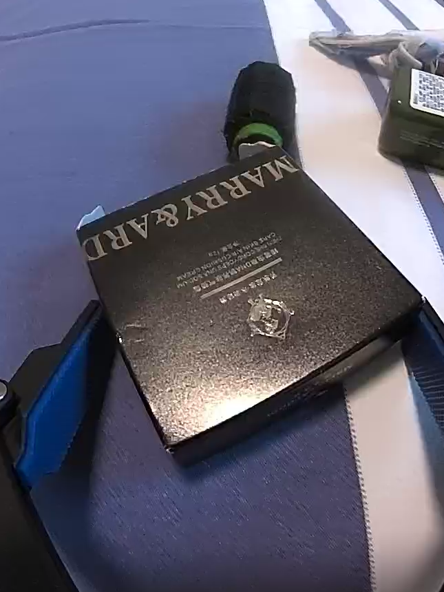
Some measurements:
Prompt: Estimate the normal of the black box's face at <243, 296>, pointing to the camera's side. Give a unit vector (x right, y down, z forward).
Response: x=-0.09, y=-0.49, z=-0.87

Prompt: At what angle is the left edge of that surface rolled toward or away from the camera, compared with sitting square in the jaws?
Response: 2 degrees away

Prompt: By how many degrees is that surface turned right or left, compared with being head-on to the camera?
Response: 3 degrees left

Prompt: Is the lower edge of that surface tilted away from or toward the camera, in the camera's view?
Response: Toward

